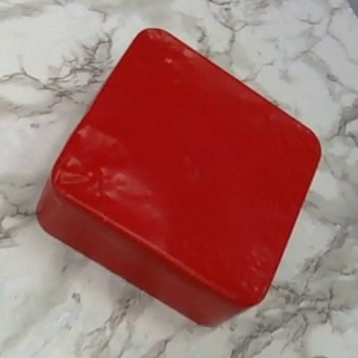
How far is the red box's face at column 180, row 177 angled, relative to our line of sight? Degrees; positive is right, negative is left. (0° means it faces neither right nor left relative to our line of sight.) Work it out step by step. Normal (right, down, forward): (0.39, -0.45, -0.80)
Result: 26
